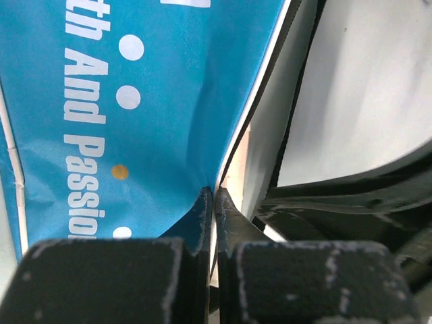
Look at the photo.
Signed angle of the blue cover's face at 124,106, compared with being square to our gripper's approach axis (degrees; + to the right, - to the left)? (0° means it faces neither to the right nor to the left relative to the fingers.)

11

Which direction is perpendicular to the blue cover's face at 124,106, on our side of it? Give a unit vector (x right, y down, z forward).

(0.15, 0.27, -0.95)

